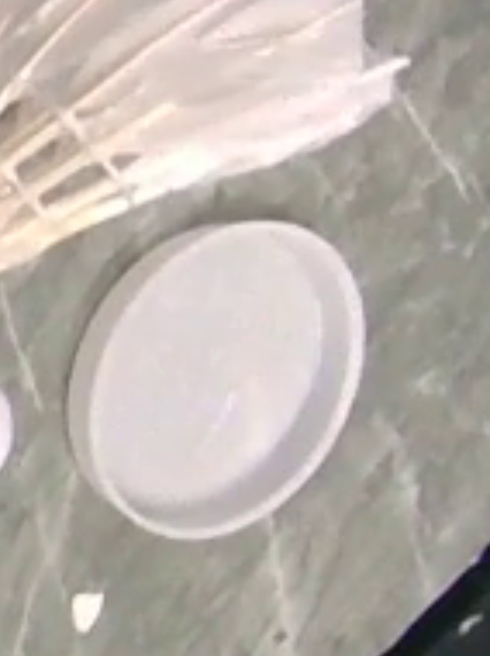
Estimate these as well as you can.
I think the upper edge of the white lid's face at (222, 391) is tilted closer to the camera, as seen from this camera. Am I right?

yes

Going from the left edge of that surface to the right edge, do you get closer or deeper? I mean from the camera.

deeper

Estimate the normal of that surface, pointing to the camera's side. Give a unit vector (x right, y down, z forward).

x=0.76, y=0.27, z=-0.59

